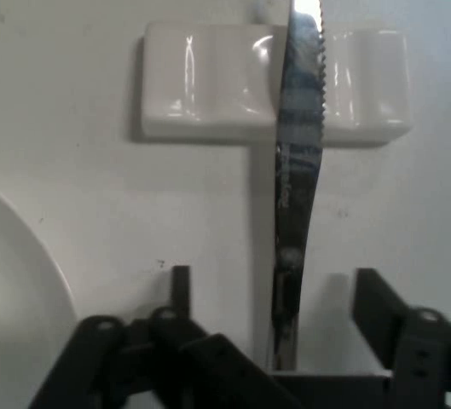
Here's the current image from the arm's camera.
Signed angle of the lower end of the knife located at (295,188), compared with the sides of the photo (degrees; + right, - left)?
-4
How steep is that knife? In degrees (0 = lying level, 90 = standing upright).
9 deg
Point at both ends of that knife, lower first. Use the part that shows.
(281,370) and (310,0)
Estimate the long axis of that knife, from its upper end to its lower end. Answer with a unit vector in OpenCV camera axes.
x=-0.07, y=1.00, z=0.01
